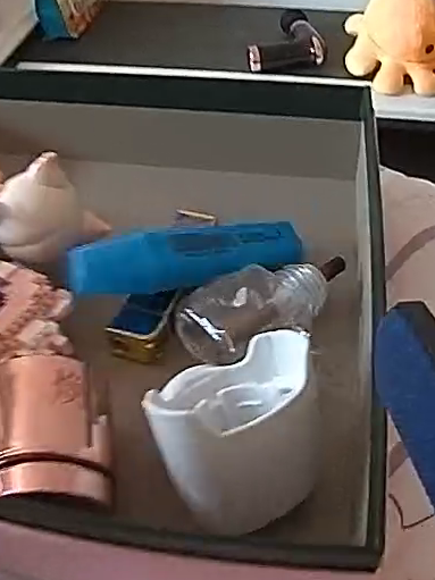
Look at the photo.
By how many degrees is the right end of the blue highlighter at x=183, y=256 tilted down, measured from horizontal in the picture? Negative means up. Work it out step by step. Ends: right x=301, y=235; left x=64, y=275
Result: -10
